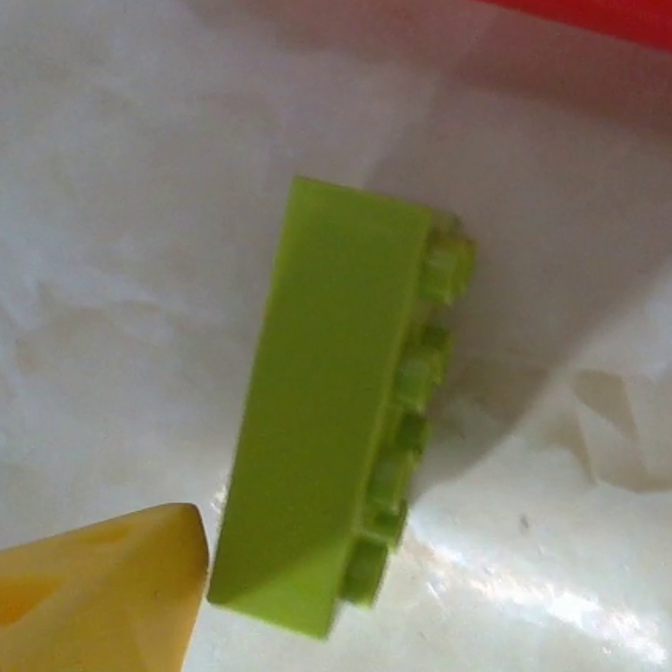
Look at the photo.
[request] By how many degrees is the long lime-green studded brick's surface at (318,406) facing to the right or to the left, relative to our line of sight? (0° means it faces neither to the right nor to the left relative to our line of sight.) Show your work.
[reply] Normal (right, down, forward): [-0.34, 0.16, -0.93]
Result: 22 degrees to the left.
